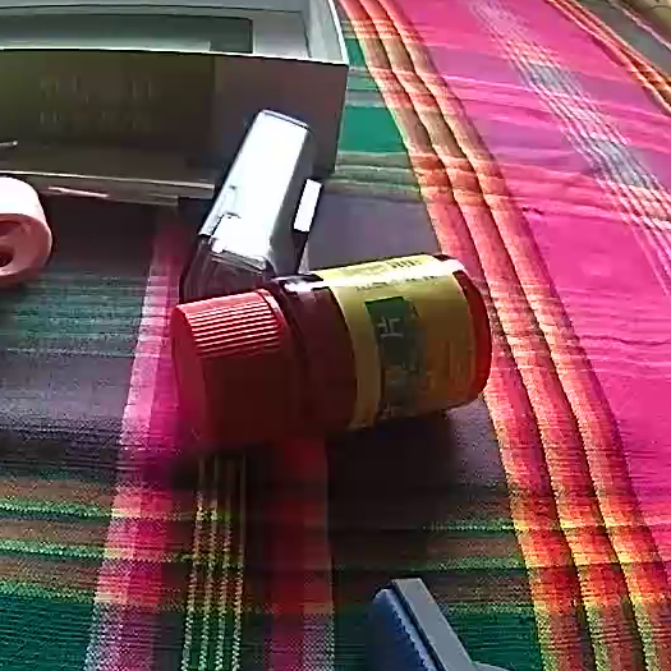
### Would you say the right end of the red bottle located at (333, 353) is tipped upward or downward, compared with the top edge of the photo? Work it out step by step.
Ends: right (490, 326); left (176, 380)
Result: Up.

